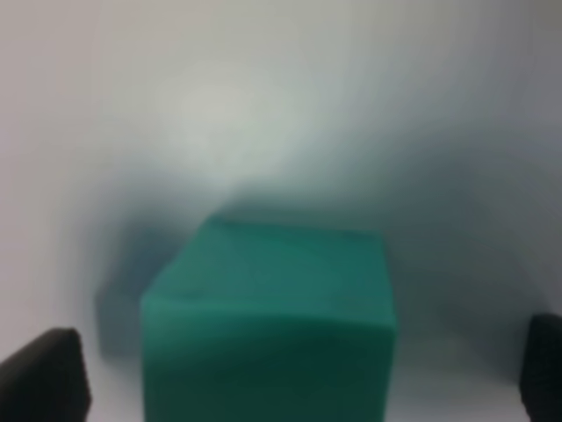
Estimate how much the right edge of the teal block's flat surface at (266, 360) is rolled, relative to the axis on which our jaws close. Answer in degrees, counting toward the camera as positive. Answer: 7
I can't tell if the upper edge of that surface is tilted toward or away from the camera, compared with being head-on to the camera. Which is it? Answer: toward the camera
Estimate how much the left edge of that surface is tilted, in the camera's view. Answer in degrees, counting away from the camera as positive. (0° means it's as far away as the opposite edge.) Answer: 8
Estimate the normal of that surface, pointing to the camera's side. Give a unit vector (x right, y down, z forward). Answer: x=-0.09, y=0.23, z=-0.97
